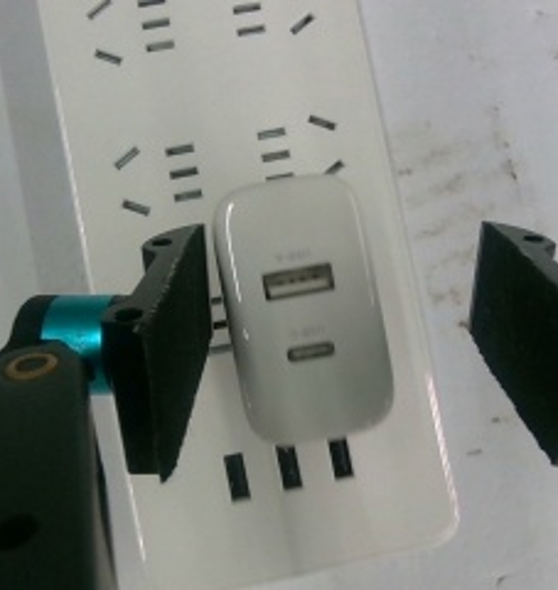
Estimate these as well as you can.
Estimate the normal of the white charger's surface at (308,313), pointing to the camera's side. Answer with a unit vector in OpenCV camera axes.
[0.01, -0.02, -1.00]
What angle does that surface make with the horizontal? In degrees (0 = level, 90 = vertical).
2°
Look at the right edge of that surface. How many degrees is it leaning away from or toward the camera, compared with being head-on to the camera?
4° away
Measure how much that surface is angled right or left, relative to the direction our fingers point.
2° right
